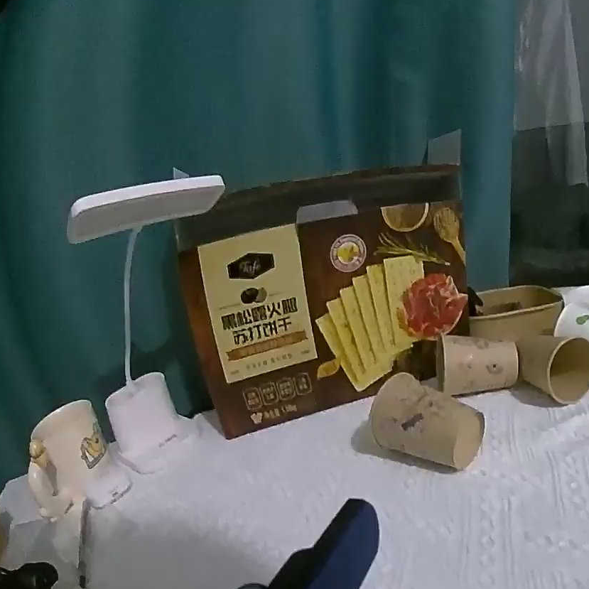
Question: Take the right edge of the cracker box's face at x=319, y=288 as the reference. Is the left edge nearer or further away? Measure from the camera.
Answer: Nearer

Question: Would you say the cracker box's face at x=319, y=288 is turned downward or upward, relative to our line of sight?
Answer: Downward

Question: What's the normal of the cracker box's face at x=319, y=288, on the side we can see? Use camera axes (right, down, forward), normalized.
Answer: [0.10, 0.17, -0.98]

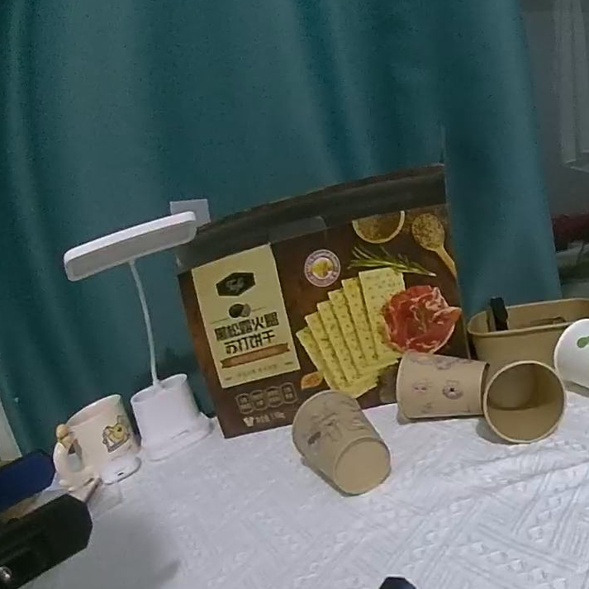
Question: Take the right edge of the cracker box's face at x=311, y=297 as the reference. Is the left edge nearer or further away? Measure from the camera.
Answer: Further away

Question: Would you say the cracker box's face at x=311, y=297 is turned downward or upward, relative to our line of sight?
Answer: Downward

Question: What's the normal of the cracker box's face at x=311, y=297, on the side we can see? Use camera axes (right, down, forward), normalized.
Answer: [-0.27, 0.17, -0.95]

